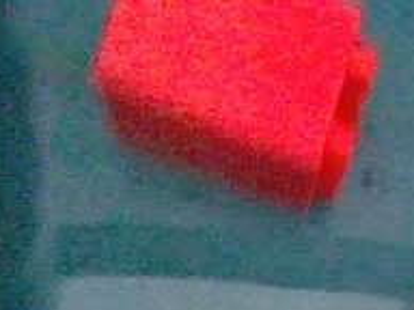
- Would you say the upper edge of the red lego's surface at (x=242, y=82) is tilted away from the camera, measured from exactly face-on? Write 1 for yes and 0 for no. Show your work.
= Normal (right, down, forward): x=0.00, y=-0.31, z=-0.95
Result: 1
